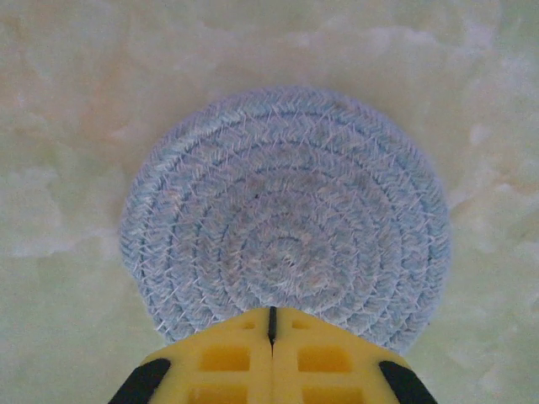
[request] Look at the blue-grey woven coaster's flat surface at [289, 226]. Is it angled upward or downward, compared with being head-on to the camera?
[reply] Down
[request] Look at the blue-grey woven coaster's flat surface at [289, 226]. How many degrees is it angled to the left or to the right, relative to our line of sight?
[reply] Right by 4 degrees
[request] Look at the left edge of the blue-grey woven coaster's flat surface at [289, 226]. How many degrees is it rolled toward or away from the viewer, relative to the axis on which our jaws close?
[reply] Toward by 2 degrees
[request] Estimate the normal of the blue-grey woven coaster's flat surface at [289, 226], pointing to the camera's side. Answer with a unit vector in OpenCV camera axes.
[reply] [0.01, 0.16, -0.99]
